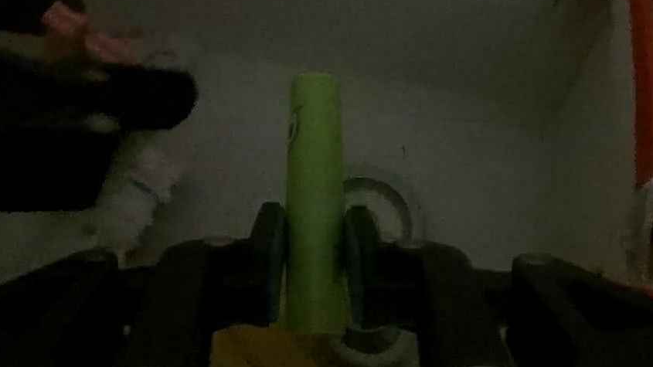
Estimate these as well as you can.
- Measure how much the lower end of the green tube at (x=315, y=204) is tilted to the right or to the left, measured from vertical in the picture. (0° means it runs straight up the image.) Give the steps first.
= Ends: lower (x=316, y=334); upper (x=314, y=73)
Result: 0 degrees.
